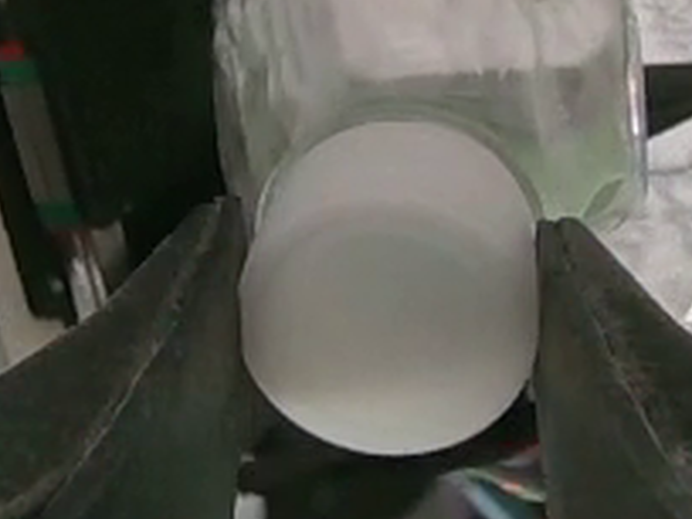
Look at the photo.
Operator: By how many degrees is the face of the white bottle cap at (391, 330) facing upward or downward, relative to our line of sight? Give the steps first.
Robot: Normal (right, down, forward): [-0.09, 0.49, -0.86]
Result: Downward by 33 deg.
